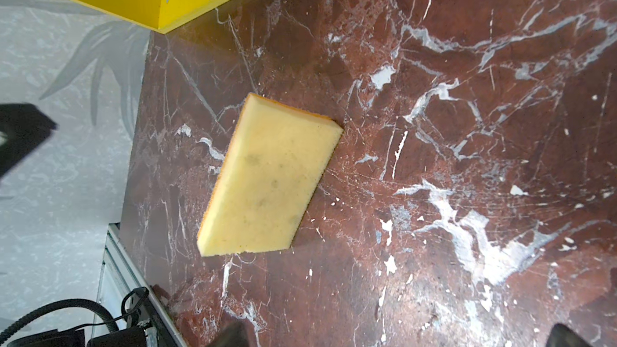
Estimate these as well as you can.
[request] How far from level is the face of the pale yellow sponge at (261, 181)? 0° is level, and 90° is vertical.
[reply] 79°
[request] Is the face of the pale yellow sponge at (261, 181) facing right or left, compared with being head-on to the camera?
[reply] right
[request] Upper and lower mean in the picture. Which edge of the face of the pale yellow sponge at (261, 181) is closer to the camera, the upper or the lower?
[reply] upper
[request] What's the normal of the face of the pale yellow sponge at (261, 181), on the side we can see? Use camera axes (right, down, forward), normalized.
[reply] [0.36, 0.53, -0.77]
